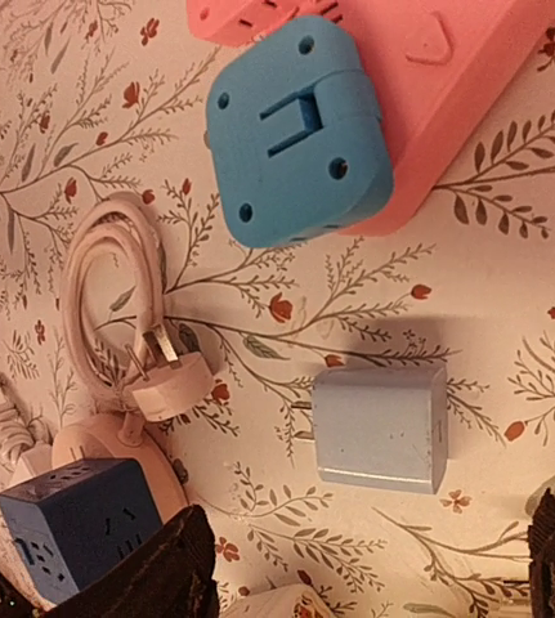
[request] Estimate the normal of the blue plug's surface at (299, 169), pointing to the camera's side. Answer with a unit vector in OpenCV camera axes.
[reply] (-0.66, 0.15, -0.74)
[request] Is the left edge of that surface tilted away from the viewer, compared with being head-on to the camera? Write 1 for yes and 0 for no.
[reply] 1
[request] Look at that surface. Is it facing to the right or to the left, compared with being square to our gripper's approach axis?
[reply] To the left
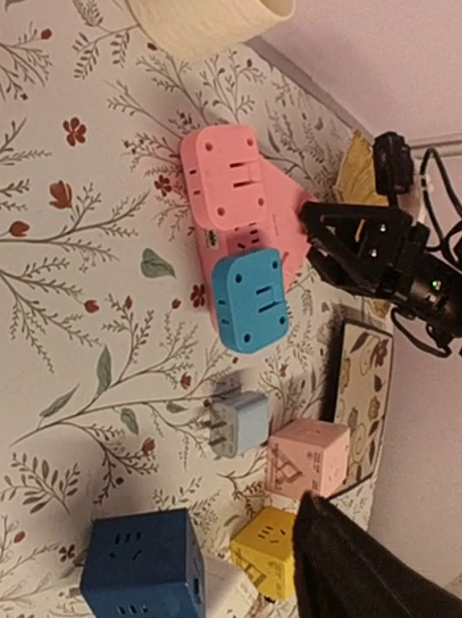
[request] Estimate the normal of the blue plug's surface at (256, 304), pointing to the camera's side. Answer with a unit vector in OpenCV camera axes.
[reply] (0.68, 0.11, -0.73)
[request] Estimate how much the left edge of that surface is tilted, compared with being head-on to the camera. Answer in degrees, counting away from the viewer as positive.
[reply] -46
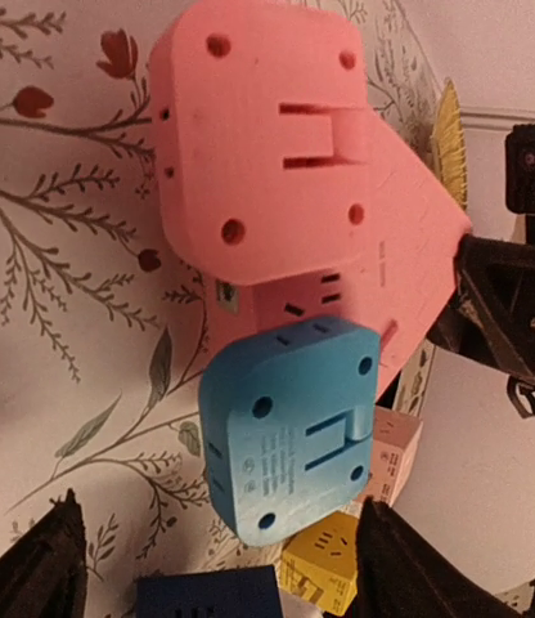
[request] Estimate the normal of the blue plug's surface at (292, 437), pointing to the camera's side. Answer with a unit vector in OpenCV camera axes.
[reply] (0.54, 0.24, -0.81)
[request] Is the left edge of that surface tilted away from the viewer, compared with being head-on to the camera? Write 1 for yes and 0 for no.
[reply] 0
